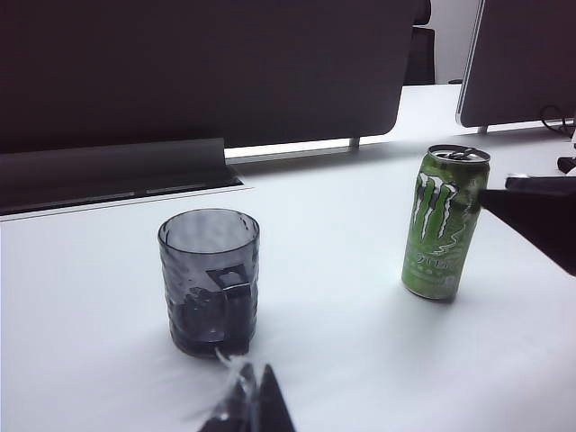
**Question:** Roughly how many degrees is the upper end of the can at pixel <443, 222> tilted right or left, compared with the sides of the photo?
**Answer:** 12° right

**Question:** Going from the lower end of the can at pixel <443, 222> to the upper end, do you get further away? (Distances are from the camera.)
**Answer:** No

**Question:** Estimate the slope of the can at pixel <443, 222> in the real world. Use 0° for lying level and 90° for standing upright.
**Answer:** 86°

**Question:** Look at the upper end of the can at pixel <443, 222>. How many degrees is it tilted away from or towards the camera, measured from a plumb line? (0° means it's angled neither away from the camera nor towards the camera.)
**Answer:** 4° towards

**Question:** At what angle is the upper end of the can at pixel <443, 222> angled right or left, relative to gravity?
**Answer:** 0°

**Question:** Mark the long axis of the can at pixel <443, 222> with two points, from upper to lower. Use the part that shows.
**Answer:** <460, 145> and <427, 297>

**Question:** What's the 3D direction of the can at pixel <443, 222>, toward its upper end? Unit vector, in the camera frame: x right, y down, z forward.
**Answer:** x=0.00, y=-0.88, z=-0.48

